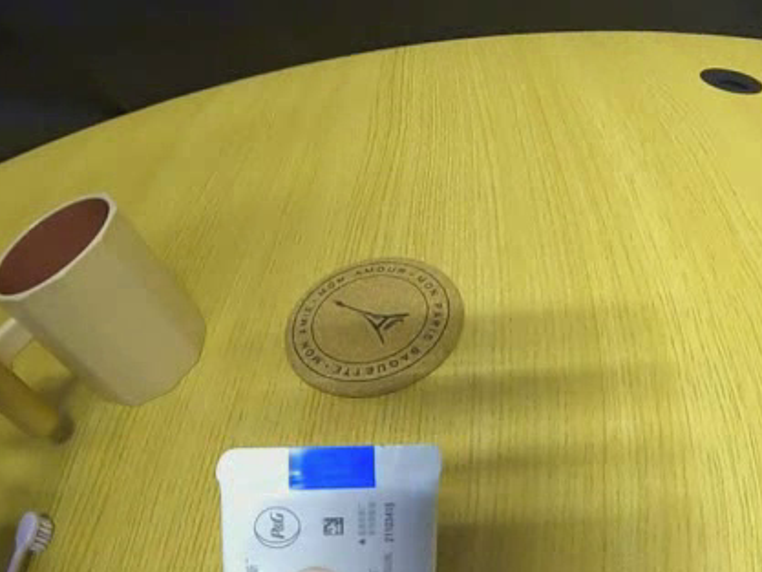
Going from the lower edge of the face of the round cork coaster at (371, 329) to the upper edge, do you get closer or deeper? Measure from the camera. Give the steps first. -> Normal (right, down, forward): x=-0.26, y=-0.67, z=-0.69
Result: deeper
